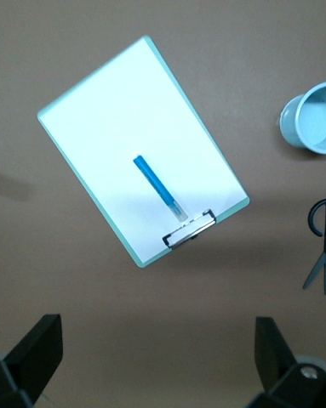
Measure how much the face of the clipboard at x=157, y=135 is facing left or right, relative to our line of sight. Left by 9 degrees
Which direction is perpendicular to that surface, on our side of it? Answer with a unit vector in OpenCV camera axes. (-0.14, 0.17, -0.98)
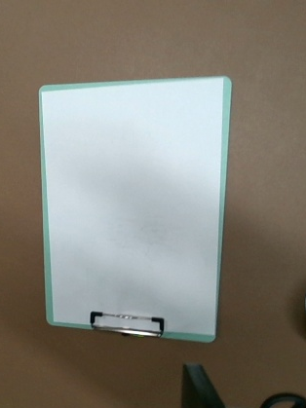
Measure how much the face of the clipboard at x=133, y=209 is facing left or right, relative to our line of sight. Left by 10 degrees
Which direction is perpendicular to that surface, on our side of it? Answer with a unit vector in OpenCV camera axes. (-0.12, 0.11, -0.99)
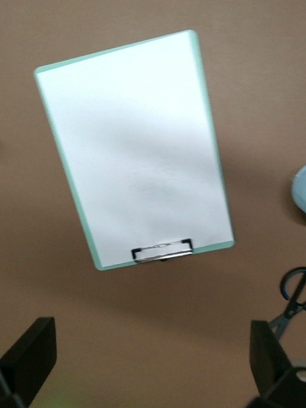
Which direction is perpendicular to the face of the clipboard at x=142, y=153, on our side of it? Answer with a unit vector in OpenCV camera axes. (-0.12, 0.28, -0.95)
